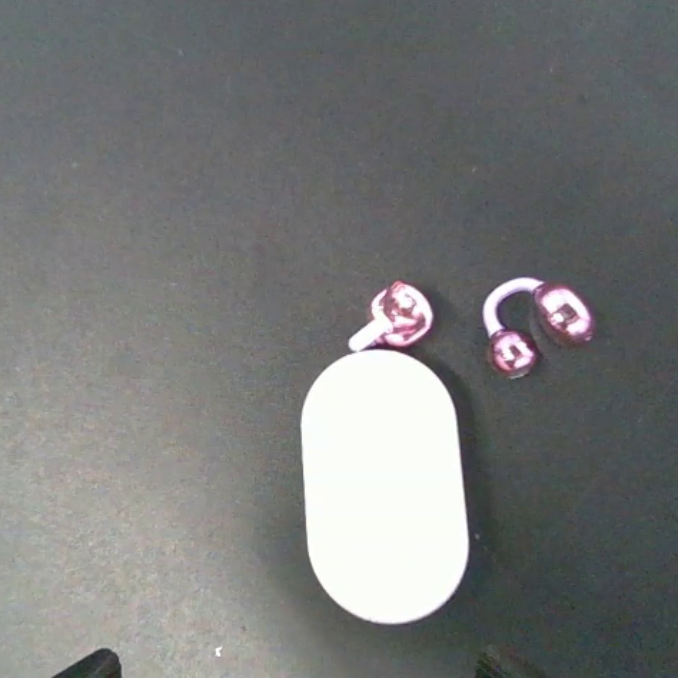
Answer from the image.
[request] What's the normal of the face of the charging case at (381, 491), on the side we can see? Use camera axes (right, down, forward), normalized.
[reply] (0.04, -0.23, -0.97)
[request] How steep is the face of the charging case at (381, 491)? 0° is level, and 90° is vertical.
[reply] 2 degrees.
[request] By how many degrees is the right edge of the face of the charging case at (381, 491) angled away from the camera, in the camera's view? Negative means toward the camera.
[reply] 6
